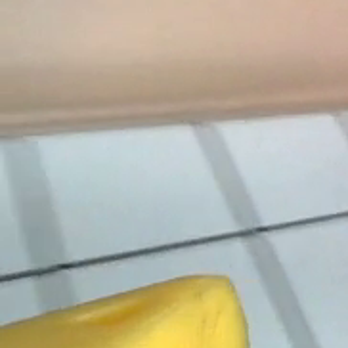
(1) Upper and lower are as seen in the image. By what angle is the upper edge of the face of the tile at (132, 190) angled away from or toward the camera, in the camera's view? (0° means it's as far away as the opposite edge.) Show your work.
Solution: Normal (right, down, forward): x=0.15, y=-0.70, z=-0.69
Result: 44° away
